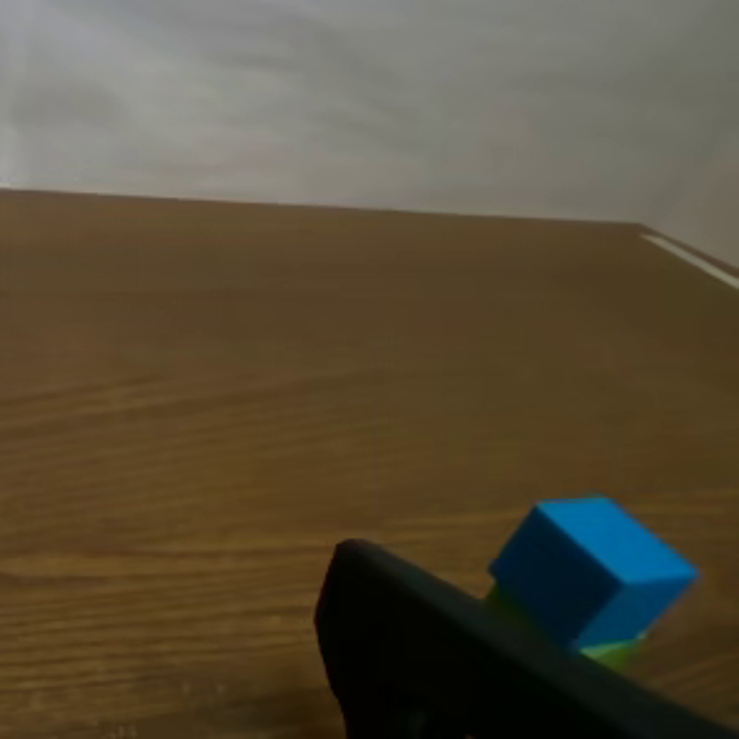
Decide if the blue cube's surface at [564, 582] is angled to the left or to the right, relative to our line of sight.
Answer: Left.
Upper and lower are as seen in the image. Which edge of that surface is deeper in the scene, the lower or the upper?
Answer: Lower.
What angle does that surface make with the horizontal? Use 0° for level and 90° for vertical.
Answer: 87°.
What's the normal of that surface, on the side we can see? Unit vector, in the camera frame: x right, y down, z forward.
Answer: [-0.69, 0.10, -0.72]
